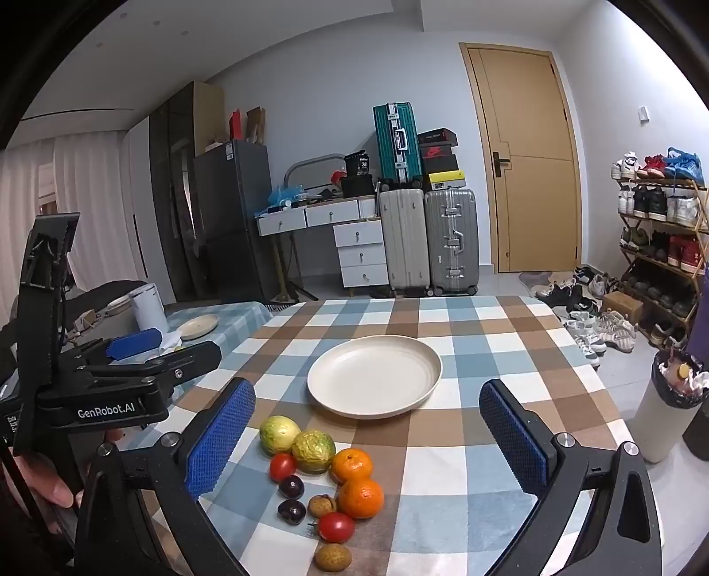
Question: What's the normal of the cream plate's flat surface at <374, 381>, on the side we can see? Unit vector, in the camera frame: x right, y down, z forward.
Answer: x=-0.15, y=-0.94, z=-0.31

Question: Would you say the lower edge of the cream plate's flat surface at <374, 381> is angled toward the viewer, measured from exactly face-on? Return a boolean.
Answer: true

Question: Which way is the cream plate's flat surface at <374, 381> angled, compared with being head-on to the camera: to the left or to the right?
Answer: to the left

